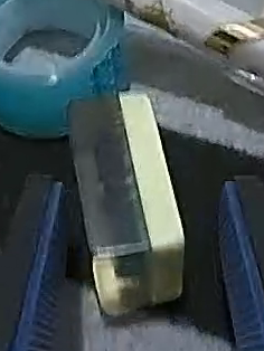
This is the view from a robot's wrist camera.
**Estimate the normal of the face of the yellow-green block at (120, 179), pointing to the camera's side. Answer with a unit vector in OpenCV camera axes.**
x=-0.24, y=-0.42, z=-0.87

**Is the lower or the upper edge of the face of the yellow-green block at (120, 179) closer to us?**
Lower

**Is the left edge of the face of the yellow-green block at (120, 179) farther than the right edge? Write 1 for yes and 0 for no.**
1

